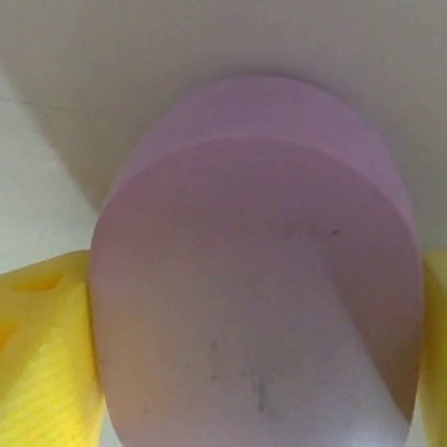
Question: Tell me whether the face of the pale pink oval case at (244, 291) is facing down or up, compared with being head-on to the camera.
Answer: down

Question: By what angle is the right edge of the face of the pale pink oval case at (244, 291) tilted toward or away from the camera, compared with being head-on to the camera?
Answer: 2 deg toward

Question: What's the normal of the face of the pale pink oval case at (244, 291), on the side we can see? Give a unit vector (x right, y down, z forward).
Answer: x=-0.06, y=0.48, z=-0.87

